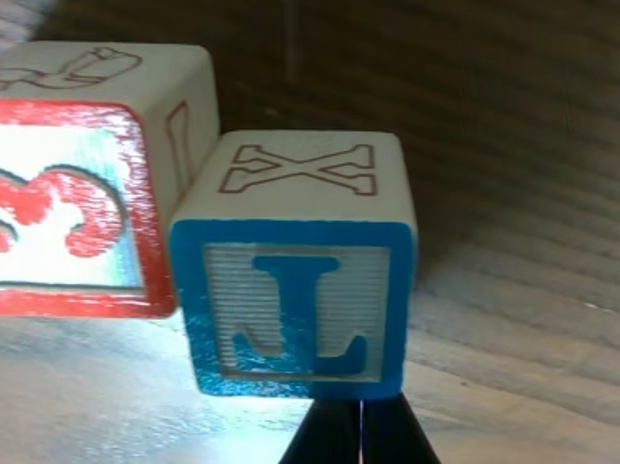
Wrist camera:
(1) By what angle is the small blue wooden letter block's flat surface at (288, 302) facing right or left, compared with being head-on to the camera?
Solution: 8° left
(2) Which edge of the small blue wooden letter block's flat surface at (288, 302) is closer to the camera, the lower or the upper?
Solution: Upper
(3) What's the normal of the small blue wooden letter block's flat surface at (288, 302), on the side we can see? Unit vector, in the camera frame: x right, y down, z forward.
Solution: [-0.08, 0.48, -0.87]
